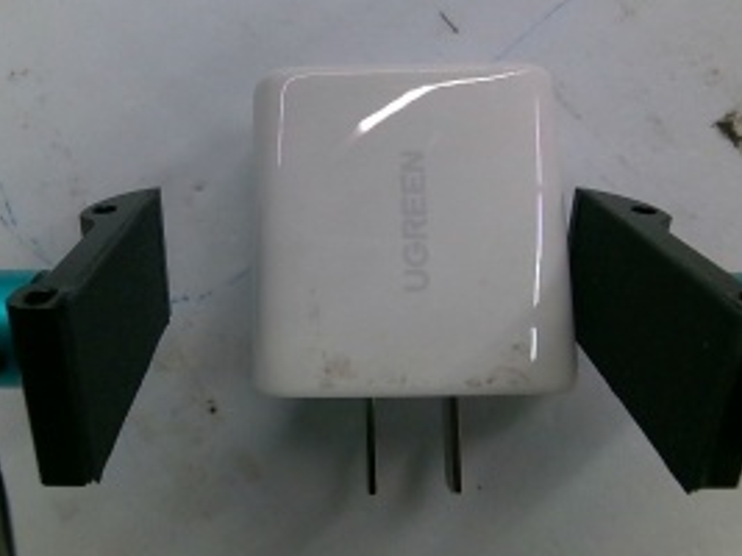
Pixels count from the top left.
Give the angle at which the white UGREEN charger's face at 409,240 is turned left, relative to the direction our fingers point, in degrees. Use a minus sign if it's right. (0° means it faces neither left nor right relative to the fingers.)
2
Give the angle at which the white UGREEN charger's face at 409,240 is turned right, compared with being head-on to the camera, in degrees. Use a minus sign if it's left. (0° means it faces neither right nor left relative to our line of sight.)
7
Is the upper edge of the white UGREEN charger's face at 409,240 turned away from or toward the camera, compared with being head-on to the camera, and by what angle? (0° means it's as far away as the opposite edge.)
8 degrees away from the camera.
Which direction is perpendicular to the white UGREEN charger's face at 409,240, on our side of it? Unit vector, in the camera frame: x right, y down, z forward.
[0.06, -0.08, -0.99]
